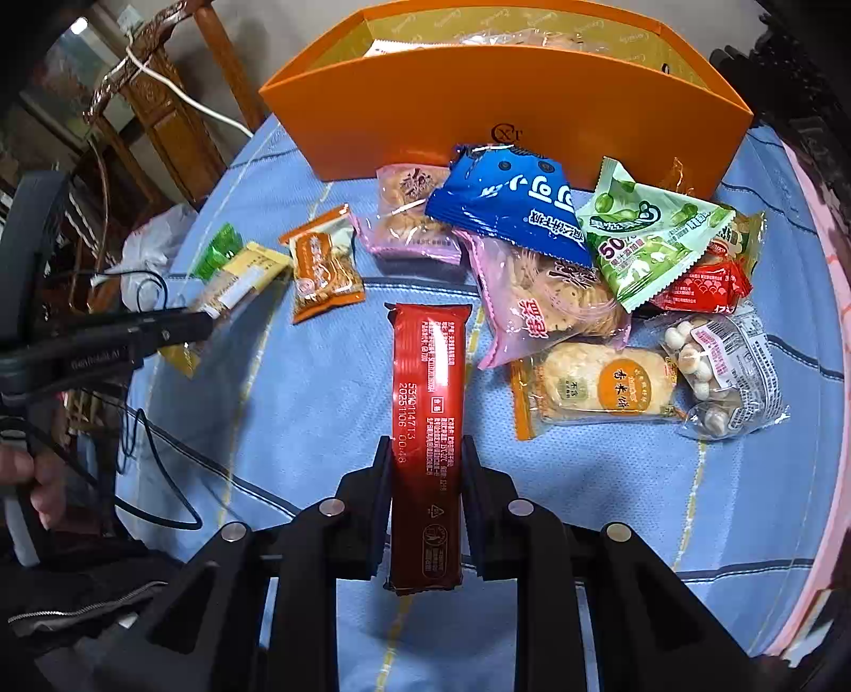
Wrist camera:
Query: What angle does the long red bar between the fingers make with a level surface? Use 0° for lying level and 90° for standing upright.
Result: 2 degrees
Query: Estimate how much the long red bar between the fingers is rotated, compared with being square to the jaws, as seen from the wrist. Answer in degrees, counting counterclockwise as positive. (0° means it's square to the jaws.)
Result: 0
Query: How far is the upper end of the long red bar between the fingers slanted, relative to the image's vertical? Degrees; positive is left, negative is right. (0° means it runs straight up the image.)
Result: 0
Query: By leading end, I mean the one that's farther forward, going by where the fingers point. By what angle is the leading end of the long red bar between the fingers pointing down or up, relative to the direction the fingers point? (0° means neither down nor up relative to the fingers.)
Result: Up by 63 degrees
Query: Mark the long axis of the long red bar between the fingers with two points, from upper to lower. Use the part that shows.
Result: (429, 303) and (427, 596)
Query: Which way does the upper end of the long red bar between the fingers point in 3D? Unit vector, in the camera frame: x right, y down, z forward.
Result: x=0.01, y=-0.97, z=0.25
